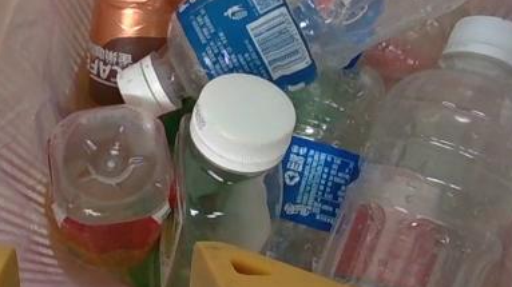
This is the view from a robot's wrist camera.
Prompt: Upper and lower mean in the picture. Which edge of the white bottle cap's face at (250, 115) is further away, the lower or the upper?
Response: The upper edge

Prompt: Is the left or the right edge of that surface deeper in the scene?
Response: The right edge

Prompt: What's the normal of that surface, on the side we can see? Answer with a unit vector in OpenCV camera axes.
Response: (0.25, -0.59, -0.76)

